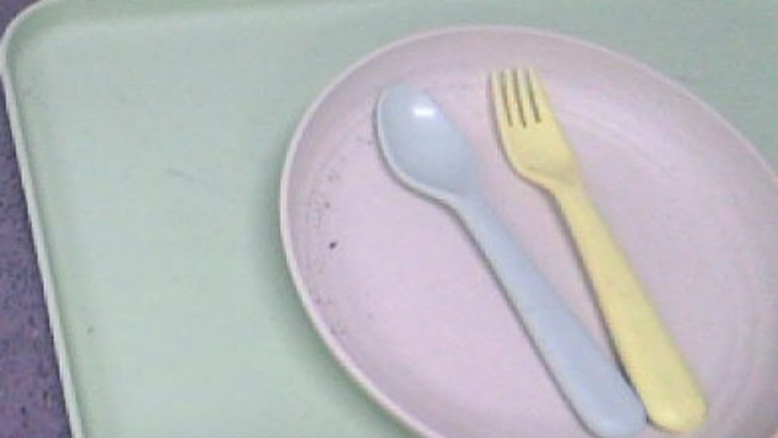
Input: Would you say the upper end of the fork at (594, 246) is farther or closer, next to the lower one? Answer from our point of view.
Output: Farther
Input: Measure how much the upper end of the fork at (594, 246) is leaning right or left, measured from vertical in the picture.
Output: 28 degrees left
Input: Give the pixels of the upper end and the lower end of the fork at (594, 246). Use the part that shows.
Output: (500, 70) and (693, 428)
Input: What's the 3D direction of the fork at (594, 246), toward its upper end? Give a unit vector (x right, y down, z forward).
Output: [-0.37, -0.82, 0.45]
